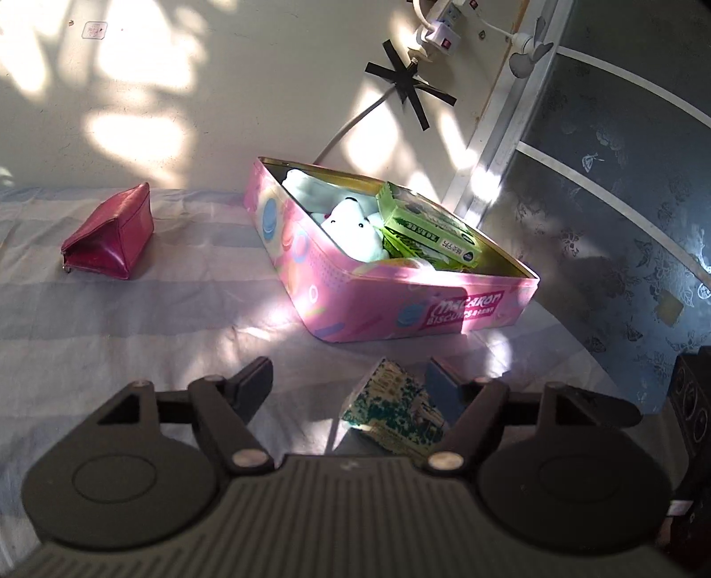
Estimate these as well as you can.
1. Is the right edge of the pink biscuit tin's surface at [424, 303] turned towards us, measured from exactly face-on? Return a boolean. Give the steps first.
Normal (right, down, forward): (0.44, 0.59, -0.68)
Result: False
